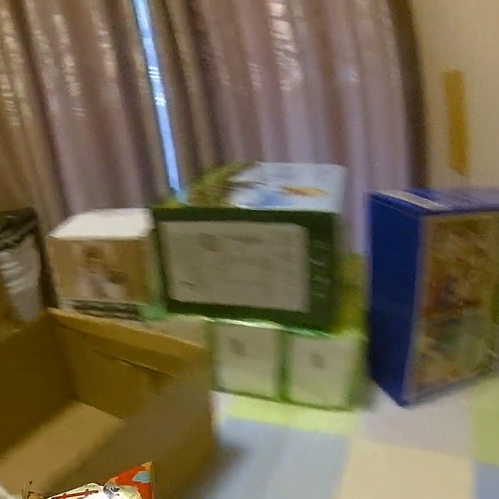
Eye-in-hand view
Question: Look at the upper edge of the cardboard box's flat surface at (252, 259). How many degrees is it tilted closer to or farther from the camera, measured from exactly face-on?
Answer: closer to the camera by 20 deg

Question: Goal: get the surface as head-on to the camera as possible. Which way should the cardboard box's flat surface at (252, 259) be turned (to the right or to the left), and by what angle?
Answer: turn it to the right by 14 deg

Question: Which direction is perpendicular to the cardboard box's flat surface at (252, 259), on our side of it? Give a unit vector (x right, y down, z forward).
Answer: [-0.23, 0.32, -0.92]

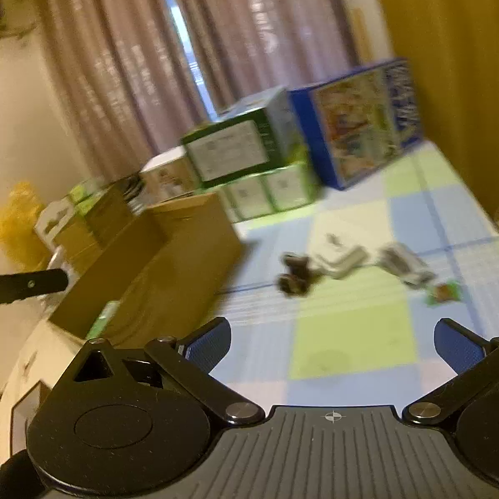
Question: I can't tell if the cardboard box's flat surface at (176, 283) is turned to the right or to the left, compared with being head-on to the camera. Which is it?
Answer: to the right

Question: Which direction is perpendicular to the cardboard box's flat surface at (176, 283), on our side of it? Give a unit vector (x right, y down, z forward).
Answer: [0.82, -0.03, -0.57]

